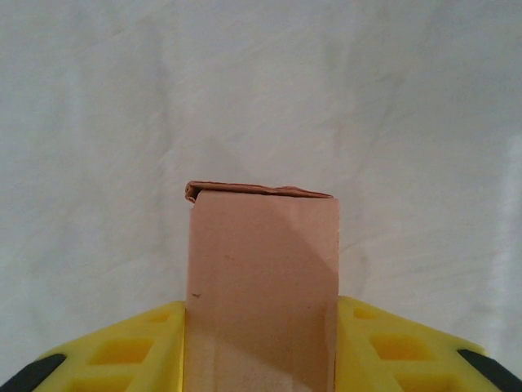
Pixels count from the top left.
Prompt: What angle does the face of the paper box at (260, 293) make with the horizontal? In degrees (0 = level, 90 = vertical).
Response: 15 deg

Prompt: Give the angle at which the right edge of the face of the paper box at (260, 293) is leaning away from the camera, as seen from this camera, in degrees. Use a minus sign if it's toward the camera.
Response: 3

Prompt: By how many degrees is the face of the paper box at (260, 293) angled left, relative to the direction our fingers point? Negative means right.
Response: -3

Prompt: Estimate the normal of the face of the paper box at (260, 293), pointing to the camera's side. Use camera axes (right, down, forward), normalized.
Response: (0.05, -0.12, -0.99)

